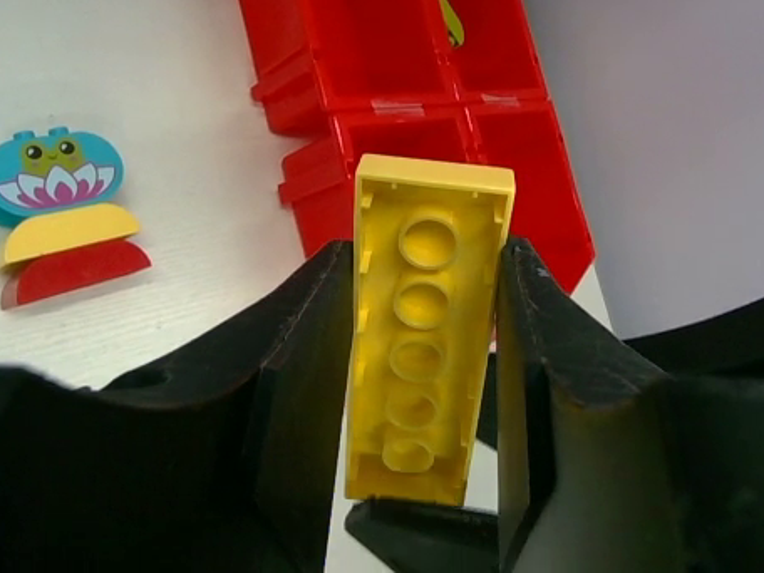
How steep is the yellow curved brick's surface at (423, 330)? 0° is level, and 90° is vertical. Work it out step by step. Normal (right, down, forward): (-0.16, 0.46, -0.87)
Up: (0.63, -0.13, -0.77)
Result: 59 deg
